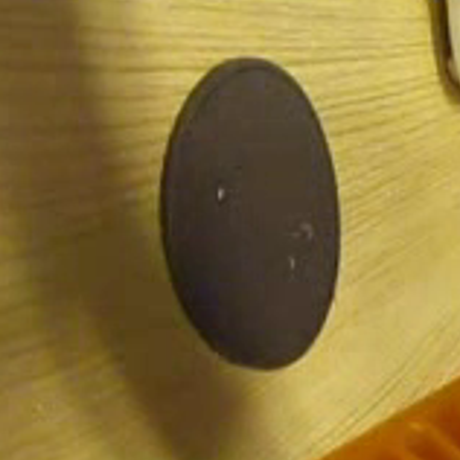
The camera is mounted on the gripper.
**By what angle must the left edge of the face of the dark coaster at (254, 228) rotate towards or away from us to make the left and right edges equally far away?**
turn it away from us by 57°

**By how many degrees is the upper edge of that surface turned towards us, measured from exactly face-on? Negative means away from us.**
4

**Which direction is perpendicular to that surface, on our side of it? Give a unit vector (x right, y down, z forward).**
x=0.82, y=0.05, z=-0.56

